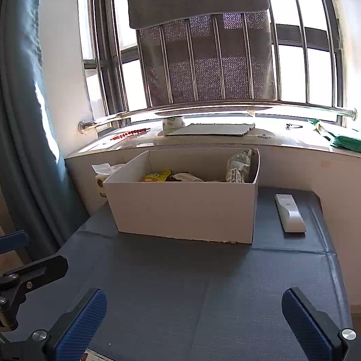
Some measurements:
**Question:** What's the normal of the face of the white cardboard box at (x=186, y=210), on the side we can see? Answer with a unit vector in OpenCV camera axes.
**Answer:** [-0.31, 0.42, -0.85]

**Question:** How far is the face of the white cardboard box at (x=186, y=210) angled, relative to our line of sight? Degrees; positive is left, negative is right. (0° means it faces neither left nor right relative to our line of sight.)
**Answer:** 20

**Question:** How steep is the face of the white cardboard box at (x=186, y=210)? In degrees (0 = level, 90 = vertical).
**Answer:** 90 degrees.

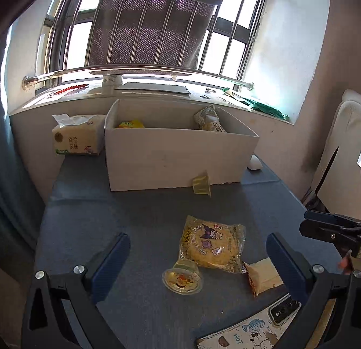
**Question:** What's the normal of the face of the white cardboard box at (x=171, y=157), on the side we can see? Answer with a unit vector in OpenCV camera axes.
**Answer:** [0.26, 0.61, -0.74]

